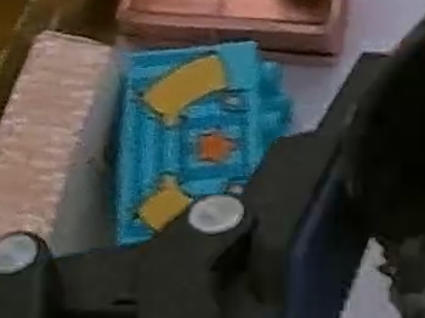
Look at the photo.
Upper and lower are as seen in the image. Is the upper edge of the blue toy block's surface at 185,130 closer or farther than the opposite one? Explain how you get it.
Normal (right, down, forward): (-0.28, -0.47, -0.84)
Result: Farther.
